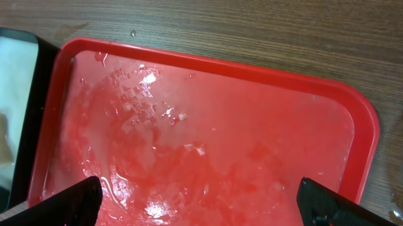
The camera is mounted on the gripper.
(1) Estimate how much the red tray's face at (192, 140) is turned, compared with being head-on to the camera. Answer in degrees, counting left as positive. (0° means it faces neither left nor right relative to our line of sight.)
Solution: 19
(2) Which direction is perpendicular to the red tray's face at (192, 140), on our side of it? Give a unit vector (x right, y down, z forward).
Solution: [-0.28, -0.02, -0.96]
